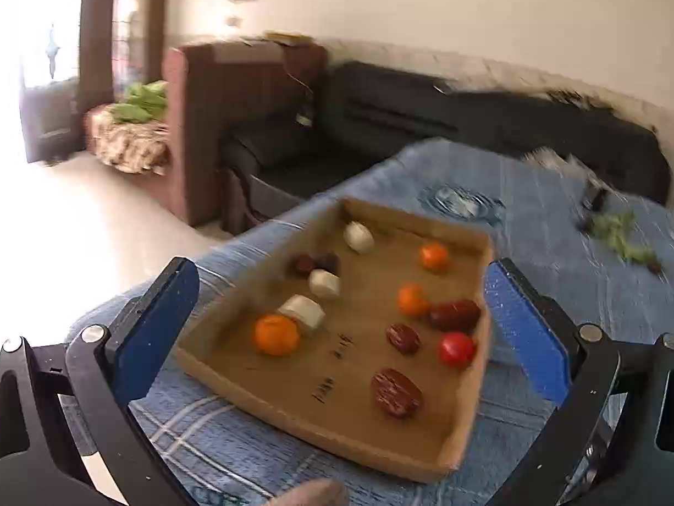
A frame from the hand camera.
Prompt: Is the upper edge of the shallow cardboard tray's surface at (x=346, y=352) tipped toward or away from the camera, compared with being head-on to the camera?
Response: Away

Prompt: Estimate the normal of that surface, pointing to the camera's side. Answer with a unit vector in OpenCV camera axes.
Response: [0.10, -0.80, -0.59]

